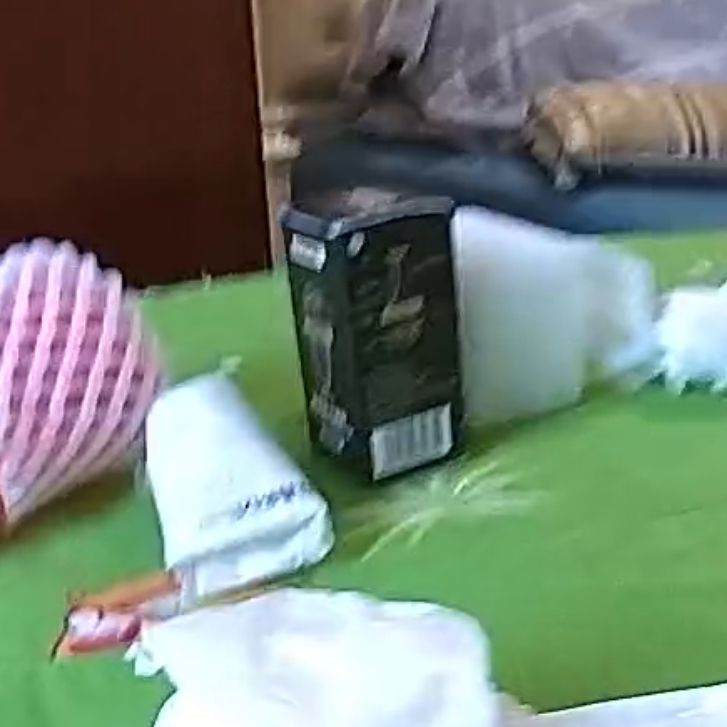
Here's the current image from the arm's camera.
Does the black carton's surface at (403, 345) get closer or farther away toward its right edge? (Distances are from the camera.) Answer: farther away
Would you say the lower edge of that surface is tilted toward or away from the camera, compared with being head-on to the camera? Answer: away from the camera
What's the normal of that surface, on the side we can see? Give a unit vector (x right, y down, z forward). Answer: (0.48, 0.27, -0.83)
